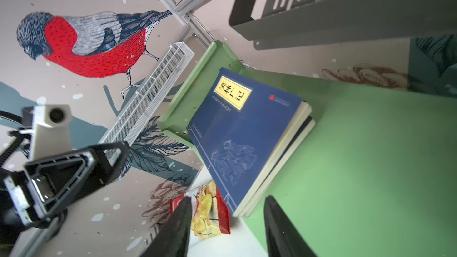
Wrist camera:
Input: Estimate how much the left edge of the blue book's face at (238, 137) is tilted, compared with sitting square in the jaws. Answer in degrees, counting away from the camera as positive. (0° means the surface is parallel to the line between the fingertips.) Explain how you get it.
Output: Normal (right, down, forward): x=-0.71, y=-0.34, z=-0.62
Line between the fingertips: x=1.00, y=0.01, z=0.00
Result: 45
